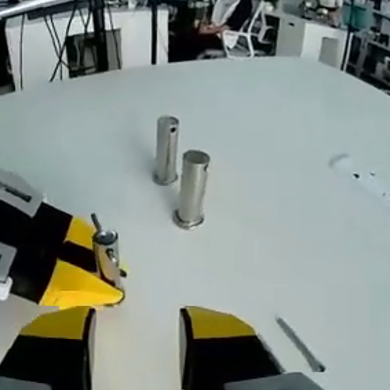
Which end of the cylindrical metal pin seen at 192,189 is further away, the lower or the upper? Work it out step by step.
Ends: upper 197,150; lower 186,228
Axis, lower to upper (right, down, forward): [0.12, -0.77, -0.63]
Result: Lower.
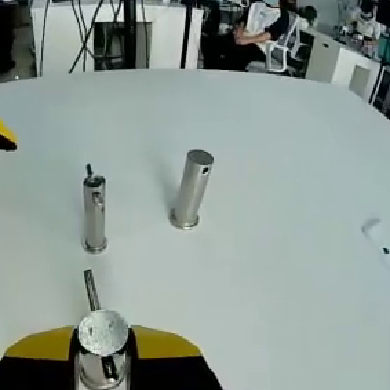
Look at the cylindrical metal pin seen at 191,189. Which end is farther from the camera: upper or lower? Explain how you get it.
Ends: lower 180,228; upper 202,150
Axis, upper to lower (right, down, forward): [-0.23, 0.74, 0.63]
Result: Lower.
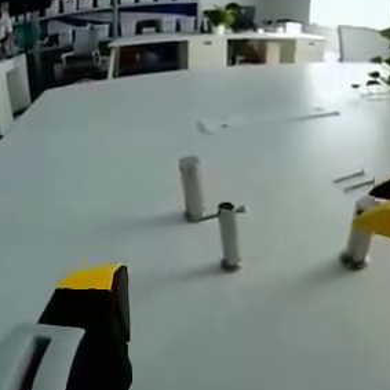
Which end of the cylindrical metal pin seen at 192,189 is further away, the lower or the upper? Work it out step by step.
Ends: upper 189,156; lower 196,222
Axis, lower to upper (right, down, forward): [-0.08, -0.83, -0.55]
Result: Lower.
